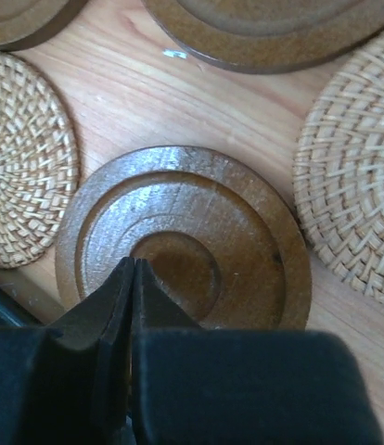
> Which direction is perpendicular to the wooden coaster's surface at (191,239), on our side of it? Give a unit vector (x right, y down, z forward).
[-0.25, 0.19, -0.95]
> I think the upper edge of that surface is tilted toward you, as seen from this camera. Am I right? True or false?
True.
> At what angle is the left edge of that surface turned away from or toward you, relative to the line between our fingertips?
21° away.
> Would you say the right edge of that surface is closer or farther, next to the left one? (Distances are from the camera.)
Closer.
